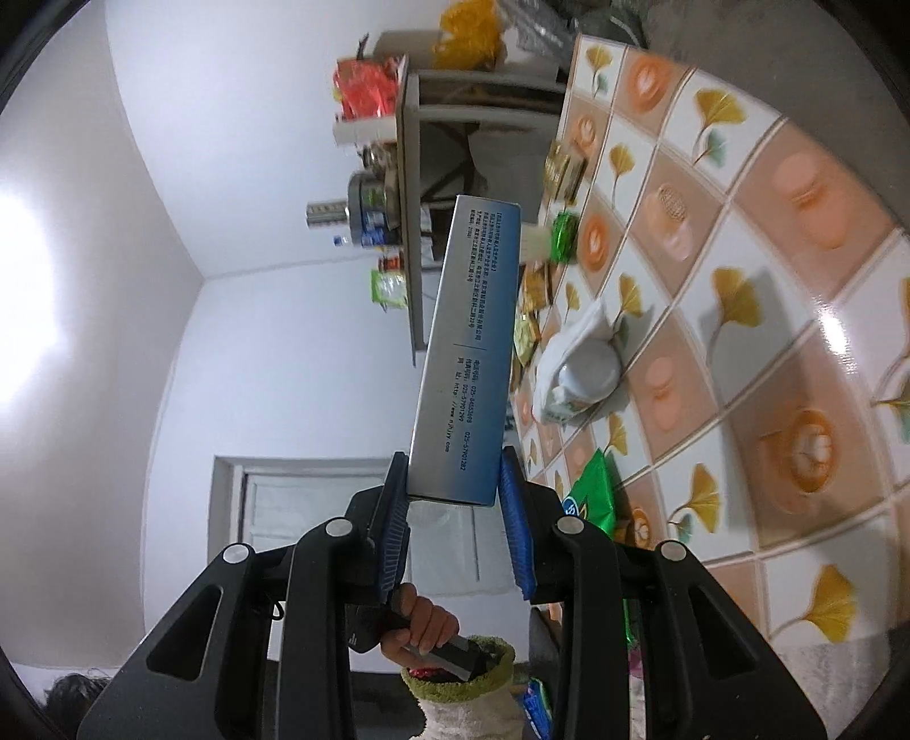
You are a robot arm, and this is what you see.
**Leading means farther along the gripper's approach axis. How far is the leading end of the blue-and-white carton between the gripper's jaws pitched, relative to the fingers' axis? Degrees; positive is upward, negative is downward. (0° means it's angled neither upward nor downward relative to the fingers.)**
56

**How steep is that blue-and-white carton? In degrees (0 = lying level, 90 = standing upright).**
11 deg

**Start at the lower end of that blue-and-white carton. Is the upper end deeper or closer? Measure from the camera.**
Deeper

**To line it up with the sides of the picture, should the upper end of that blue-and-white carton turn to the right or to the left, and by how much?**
Turn it to the left by 8 deg

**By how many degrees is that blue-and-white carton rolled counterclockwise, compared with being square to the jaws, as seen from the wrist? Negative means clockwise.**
-10

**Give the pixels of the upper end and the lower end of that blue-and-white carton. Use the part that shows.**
[489, 198] and [448, 502]

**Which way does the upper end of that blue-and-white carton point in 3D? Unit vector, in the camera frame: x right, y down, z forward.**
[0.14, -0.93, 0.34]

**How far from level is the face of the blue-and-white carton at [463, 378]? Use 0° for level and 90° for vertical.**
90 deg

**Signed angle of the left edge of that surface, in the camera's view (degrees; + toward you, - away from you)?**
4

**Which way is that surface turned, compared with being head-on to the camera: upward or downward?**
Upward

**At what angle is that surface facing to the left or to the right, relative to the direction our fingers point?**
To the right by 2 deg

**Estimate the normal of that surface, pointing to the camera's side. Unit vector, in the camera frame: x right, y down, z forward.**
[0.05, -0.33, -0.94]

